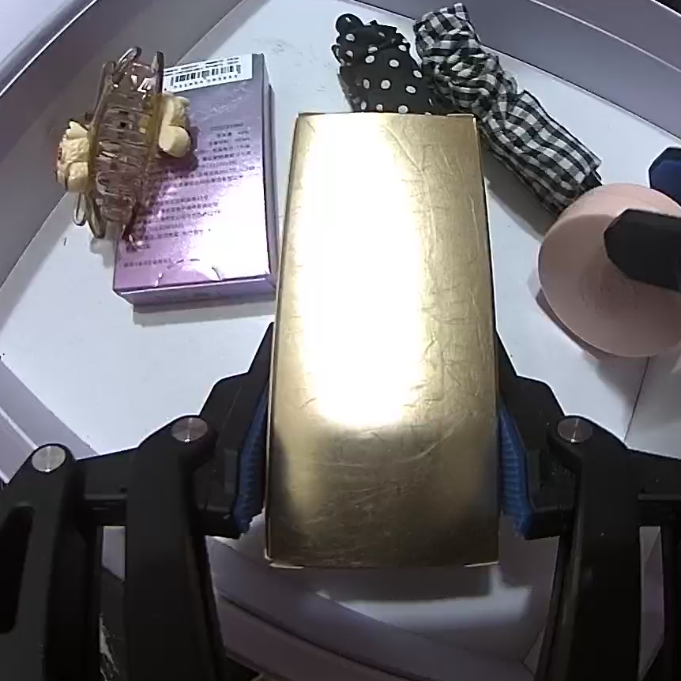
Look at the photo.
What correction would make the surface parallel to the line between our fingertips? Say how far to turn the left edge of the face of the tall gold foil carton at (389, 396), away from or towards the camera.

Turn it 1 degree away from the camera.

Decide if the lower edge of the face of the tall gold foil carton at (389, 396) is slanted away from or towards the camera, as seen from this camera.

Towards the camera.

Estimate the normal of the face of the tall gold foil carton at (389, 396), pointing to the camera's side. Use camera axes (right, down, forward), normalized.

(-0.03, -0.27, -0.96)

